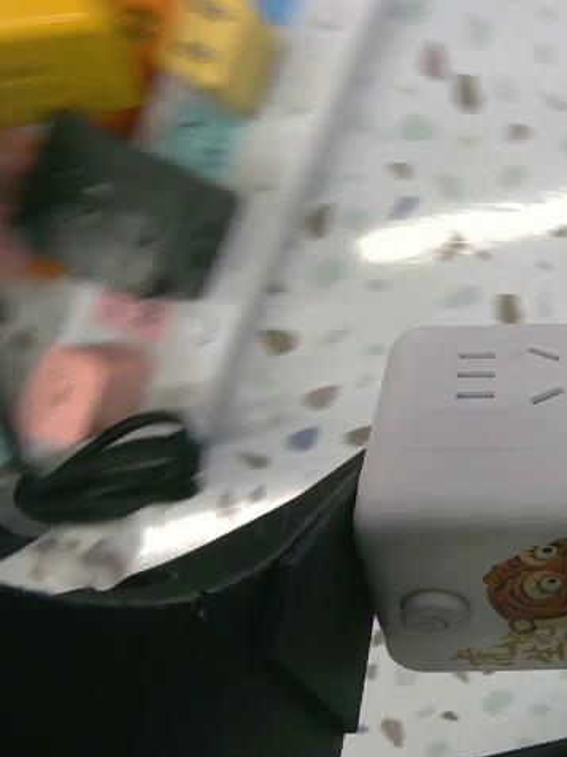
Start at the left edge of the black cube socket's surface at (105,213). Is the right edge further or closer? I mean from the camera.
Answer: closer
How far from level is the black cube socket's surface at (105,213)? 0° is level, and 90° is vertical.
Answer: 0 degrees
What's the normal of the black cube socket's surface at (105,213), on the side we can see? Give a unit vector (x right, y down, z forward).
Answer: x=-0.28, y=0.11, z=-0.95
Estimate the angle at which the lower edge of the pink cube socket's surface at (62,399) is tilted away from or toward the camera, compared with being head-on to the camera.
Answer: 10 degrees away
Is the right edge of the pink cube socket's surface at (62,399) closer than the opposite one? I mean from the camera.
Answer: yes
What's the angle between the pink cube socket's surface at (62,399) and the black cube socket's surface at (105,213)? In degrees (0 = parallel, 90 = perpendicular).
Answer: 0 degrees
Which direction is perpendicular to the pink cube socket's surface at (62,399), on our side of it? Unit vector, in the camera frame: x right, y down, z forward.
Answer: x=-0.28, y=0.12, z=-0.95
